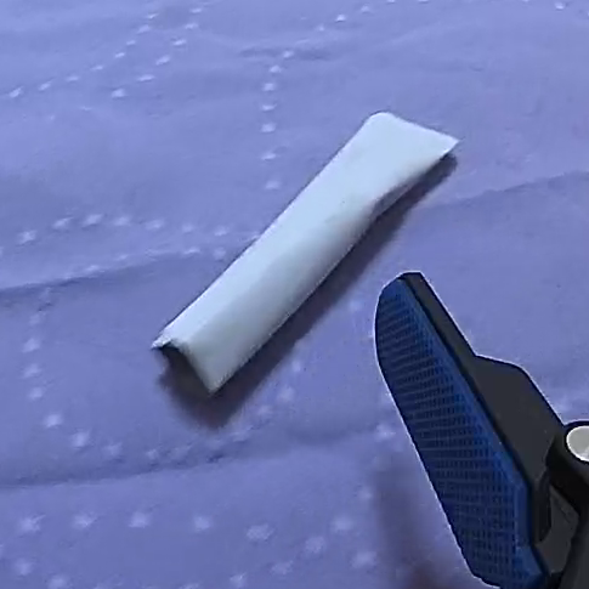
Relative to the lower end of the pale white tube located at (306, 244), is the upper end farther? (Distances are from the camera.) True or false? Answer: True
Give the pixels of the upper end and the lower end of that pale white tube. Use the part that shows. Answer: (424, 110) and (181, 371)
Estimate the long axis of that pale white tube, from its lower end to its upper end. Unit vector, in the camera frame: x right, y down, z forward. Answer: x=0.55, y=-0.61, z=0.56
